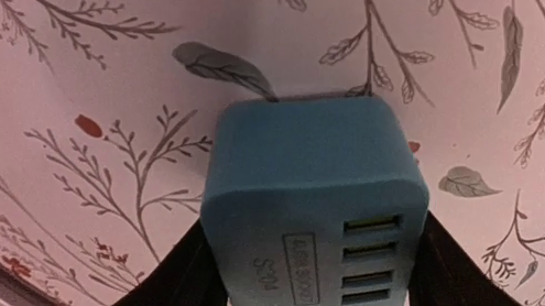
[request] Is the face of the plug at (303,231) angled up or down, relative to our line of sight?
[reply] Down
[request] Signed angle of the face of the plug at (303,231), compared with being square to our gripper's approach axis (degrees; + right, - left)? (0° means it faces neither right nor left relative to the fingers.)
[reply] 6
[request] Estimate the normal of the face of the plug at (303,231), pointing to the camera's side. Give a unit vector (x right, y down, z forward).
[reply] x=-0.01, y=0.56, z=-0.83
